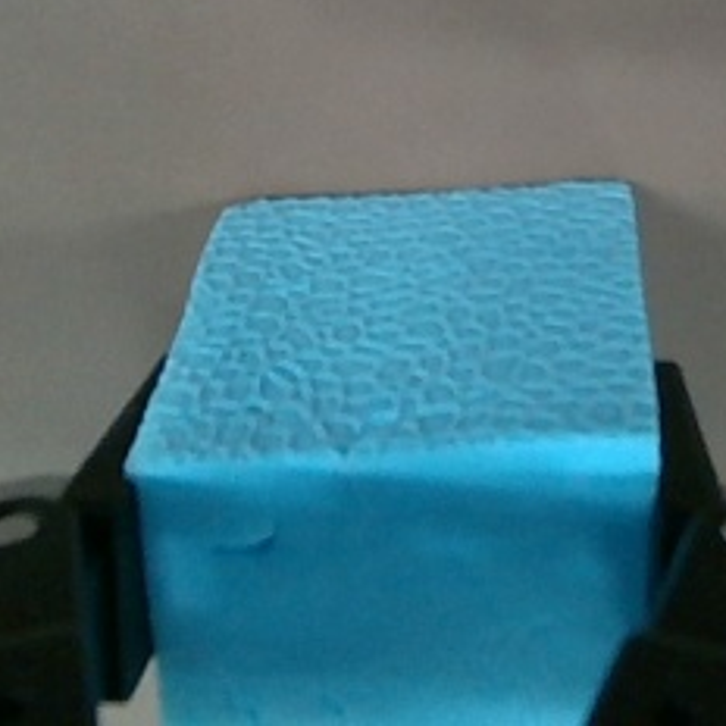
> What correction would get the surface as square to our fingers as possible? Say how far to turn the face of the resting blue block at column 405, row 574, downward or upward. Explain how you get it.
Normal (right, down, forward): [-0.10, 0.47, -0.88]
Fingers: [0.10, -0.41, 0.91]
Result: turn it 4 deg up
